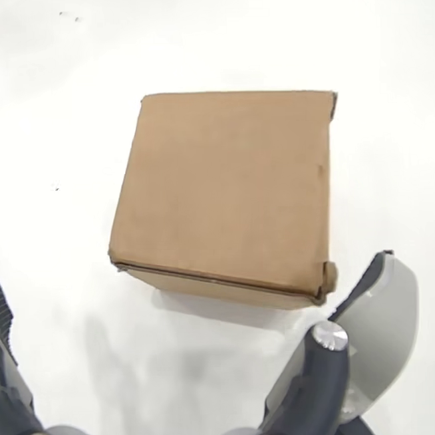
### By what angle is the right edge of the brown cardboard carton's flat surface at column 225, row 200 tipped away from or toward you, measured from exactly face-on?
4 degrees toward

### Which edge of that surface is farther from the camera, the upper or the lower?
upper

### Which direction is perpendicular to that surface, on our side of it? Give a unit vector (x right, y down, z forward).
[-0.09, -0.32, -0.94]

